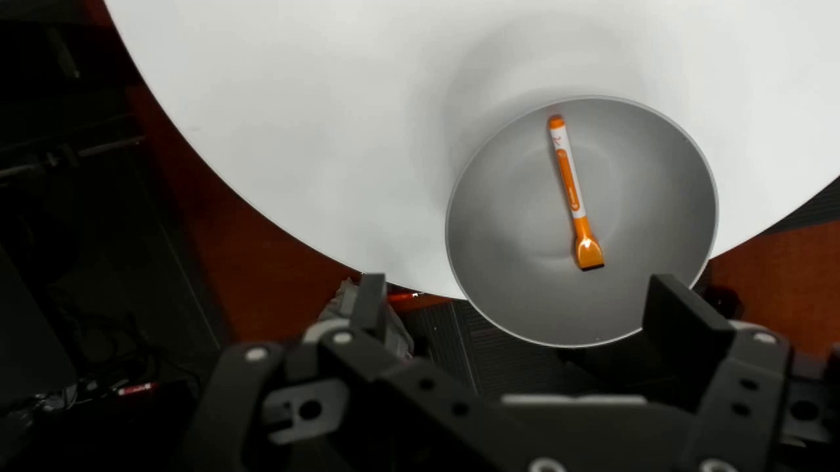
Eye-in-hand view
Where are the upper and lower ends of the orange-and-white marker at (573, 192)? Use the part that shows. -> (552, 116) and (593, 269)
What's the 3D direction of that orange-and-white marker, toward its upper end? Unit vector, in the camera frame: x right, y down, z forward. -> [-0.35, -0.87, -0.34]
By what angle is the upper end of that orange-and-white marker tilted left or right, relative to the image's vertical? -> 15 degrees left.
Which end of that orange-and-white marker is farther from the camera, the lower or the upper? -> Lower.
